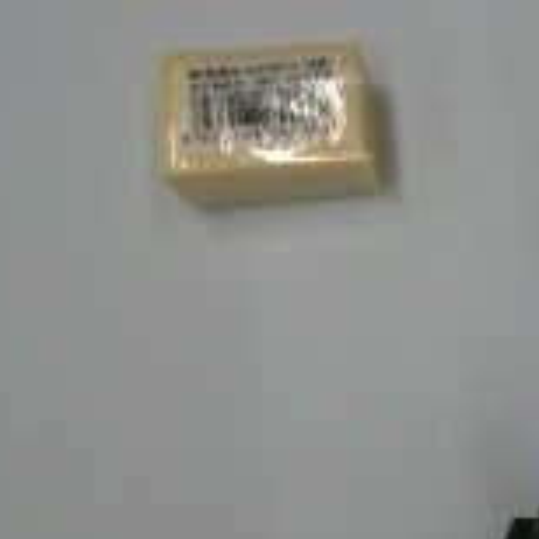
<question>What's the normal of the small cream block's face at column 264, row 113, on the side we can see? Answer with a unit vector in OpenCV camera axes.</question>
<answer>(-0.32, -0.32, -0.89)</answer>
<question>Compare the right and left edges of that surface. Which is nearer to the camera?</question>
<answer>right</answer>
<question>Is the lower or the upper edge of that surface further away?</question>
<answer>upper</answer>
